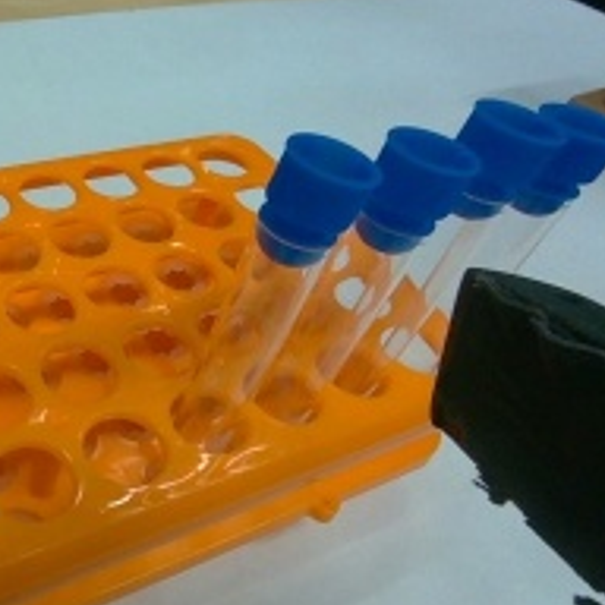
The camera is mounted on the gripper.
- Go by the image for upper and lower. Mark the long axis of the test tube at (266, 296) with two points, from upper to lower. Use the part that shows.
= (342, 142) and (193, 443)
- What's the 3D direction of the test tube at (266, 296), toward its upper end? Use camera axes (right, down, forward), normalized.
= x=0.34, y=-0.64, z=-0.69
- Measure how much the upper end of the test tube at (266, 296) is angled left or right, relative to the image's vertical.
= Right by 26°.
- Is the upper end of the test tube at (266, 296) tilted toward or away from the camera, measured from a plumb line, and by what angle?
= Toward by 4°.
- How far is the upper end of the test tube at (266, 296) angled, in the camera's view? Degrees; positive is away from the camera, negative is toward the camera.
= -47
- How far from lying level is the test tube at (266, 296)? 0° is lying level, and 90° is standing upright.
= 85°.
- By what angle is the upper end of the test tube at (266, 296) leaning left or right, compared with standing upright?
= Right by 1°.
